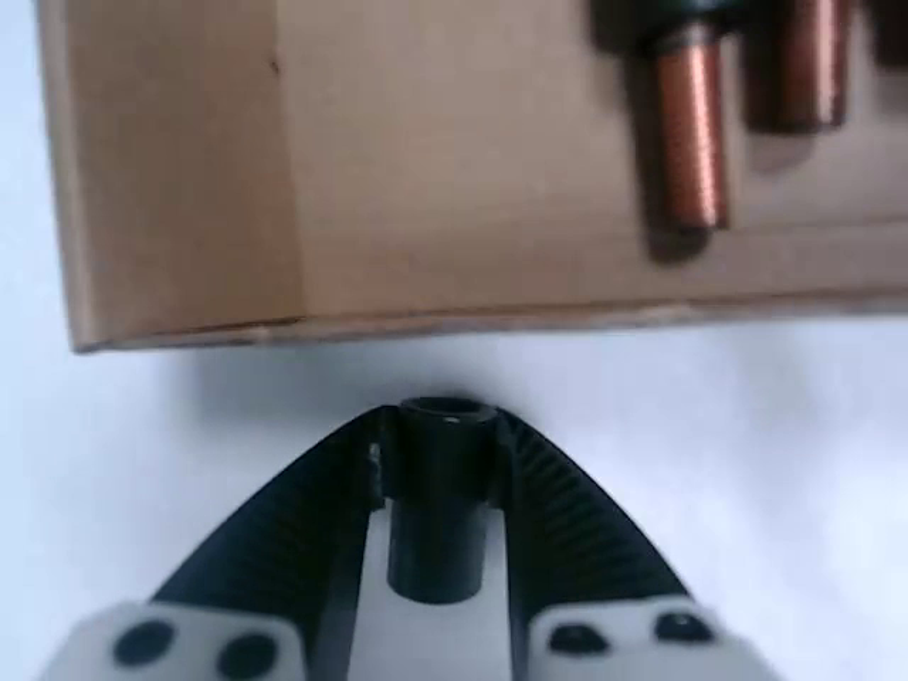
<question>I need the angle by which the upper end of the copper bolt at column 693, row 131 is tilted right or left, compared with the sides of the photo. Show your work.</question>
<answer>Ends: upper column 688, row 23; lower column 697, row 231
Result: 2 deg left</answer>
